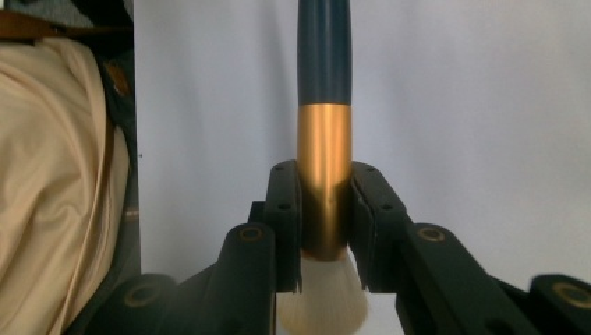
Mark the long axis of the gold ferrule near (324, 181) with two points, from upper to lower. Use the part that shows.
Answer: (324, 104) and (324, 260)
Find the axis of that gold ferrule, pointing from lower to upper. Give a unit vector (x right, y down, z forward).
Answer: (-0.01, -1.00, -0.09)
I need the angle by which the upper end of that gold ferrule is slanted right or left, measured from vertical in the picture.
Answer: 0°
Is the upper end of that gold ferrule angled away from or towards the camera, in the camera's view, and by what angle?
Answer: 8° towards the camera
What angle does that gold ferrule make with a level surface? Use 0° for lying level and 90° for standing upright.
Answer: 15°
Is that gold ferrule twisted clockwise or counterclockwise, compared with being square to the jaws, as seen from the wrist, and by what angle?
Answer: 1° counterclockwise
